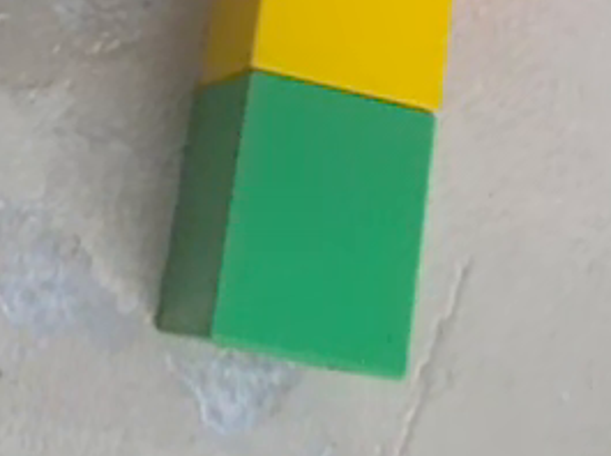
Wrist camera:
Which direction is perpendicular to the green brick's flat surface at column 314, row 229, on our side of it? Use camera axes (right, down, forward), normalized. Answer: x=0.29, y=-0.03, z=-0.96
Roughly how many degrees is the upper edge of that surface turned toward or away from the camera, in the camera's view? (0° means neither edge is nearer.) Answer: Away by 2 deg.
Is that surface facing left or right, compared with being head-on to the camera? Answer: Right.
